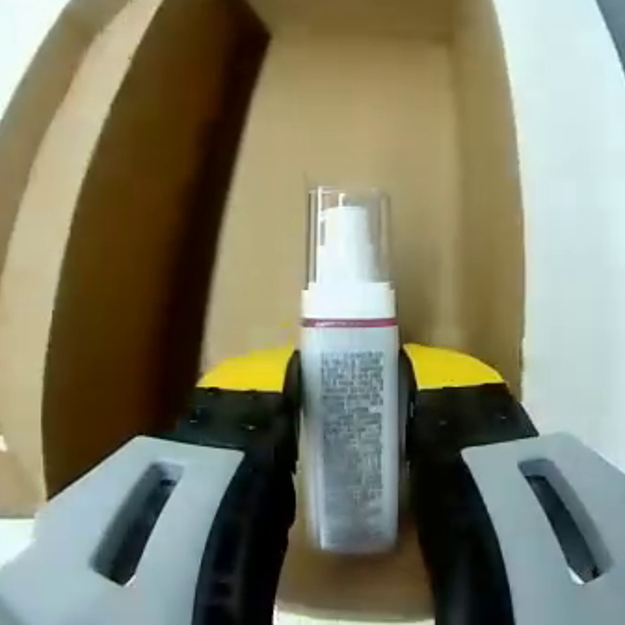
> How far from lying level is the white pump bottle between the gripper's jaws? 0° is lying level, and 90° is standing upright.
0 degrees
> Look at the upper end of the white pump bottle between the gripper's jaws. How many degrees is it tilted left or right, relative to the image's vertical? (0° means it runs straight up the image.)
1 degree left
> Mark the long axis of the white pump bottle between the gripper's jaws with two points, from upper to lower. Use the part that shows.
(347, 188) and (353, 555)
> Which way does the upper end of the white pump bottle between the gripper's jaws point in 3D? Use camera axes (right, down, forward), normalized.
(0.01, -1.00, 0.08)
